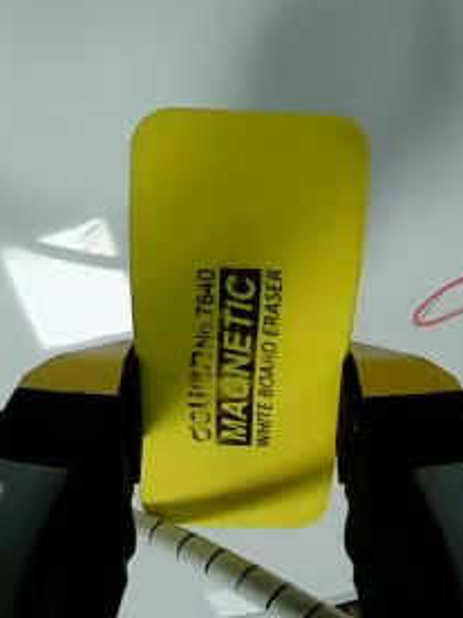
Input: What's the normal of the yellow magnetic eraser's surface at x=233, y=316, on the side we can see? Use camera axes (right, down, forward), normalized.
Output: (0.01, 0.32, -0.95)
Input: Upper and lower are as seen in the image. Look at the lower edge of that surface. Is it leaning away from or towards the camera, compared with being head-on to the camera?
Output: away
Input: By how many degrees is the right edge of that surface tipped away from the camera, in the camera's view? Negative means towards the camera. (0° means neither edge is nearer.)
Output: 1
